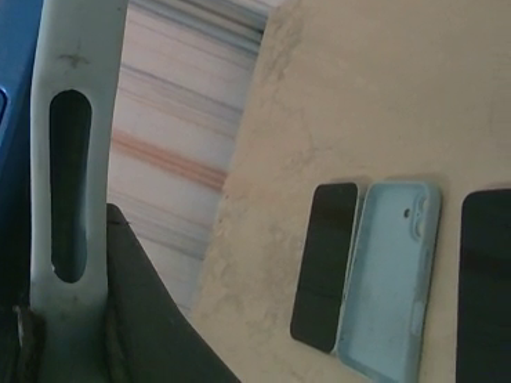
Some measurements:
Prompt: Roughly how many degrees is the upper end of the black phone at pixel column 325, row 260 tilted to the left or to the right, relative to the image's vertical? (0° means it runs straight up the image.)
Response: 10 deg right

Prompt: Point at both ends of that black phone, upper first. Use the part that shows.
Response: column 339, row 179 and column 310, row 346

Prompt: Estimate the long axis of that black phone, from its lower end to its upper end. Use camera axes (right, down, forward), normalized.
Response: [0.24, -0.96, 0.16]

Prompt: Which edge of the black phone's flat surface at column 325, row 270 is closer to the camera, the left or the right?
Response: right

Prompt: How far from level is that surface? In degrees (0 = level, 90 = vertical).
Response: 1 deg

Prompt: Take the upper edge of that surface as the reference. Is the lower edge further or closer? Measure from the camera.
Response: closer

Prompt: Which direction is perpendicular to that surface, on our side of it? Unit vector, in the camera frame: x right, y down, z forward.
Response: [-0.86, -0.29, -0.43]

